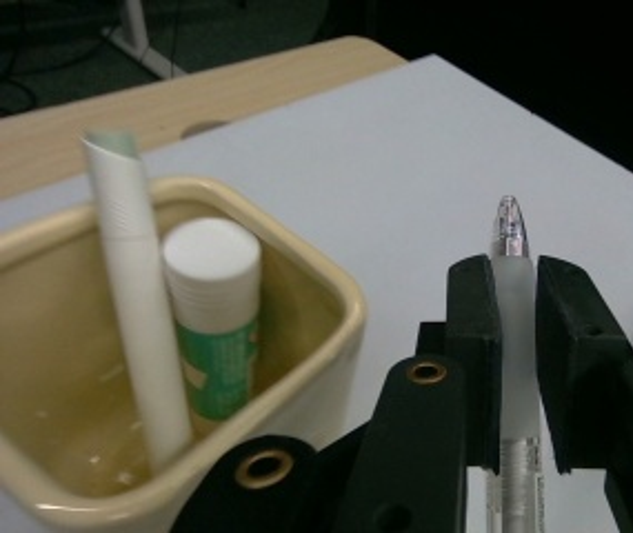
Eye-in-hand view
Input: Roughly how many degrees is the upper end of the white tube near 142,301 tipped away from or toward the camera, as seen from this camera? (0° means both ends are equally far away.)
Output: 18 degrees toward.
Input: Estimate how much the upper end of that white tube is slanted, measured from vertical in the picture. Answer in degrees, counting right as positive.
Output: -10
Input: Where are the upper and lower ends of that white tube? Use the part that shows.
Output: 112,132 and 173,465
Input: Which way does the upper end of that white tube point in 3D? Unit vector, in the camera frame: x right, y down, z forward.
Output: (-0.07, -0.96, -0.27)
